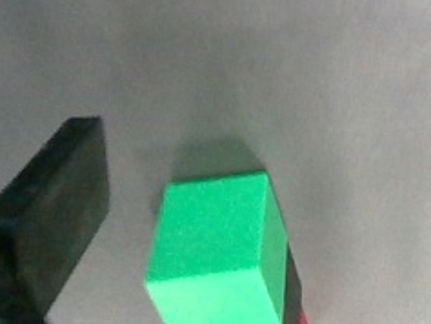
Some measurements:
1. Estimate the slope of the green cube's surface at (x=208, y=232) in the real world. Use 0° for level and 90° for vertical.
83 degrees
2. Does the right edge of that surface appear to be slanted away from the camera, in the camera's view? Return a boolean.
false
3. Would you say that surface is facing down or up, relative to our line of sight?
up
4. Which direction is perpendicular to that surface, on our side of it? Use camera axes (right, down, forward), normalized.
[-0.20, -0.73, -0.65]
